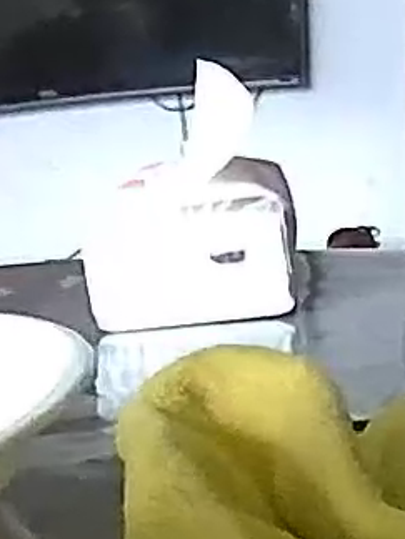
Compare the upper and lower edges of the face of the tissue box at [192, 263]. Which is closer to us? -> Upper
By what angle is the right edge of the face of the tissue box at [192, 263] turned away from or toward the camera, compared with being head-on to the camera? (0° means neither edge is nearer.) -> Toward by 5°
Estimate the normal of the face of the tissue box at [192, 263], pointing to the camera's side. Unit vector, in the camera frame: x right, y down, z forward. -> (-0.08, 0.15, -0.98)
